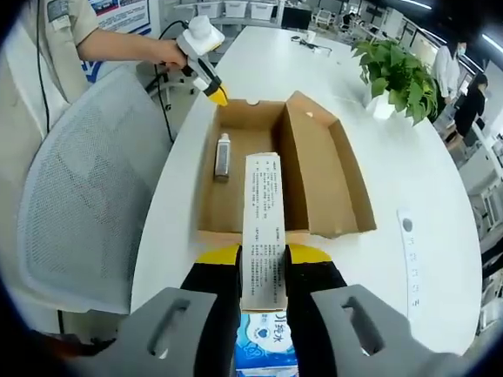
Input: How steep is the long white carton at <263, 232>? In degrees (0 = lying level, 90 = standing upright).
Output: 4°
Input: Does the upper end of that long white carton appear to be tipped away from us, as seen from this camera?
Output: yes
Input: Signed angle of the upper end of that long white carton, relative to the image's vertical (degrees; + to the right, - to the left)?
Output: 0
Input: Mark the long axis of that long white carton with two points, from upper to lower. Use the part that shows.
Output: <263, 152> and <263, 311>
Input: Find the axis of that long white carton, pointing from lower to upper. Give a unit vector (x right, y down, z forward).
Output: x=0.03, y=-0.84, z=0.54
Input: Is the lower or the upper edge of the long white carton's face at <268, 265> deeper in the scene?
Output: upper
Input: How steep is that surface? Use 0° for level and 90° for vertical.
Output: 9°
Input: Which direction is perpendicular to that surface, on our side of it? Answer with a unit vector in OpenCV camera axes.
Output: x=-0.05, y=-0.56, z=-0.82
